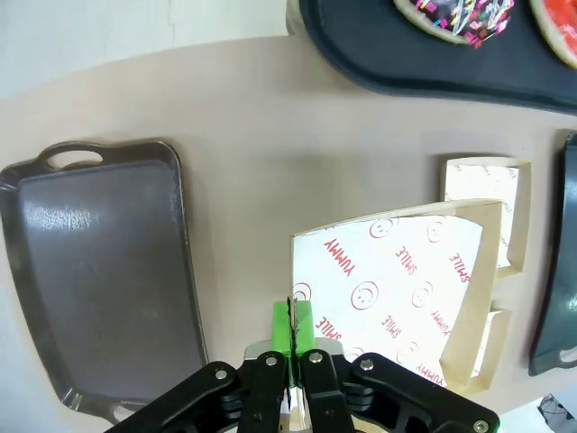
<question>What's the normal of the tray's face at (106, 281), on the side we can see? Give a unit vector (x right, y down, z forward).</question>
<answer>(0.01, 0.19, -0.98)</answer>
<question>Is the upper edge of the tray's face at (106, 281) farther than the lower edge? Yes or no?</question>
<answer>no</answer>
